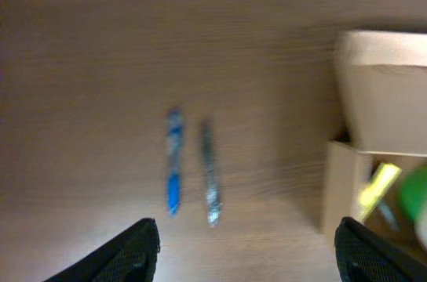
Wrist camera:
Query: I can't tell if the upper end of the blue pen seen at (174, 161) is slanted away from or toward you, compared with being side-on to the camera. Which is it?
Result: Toward me
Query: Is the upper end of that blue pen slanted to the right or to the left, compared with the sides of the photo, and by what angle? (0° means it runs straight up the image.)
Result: To the right by 1°
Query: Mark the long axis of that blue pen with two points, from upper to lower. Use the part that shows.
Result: (174, 108) and (173, 216)
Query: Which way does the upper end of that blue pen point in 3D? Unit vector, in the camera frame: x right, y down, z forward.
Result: (0.02, -1.00, -0.08)
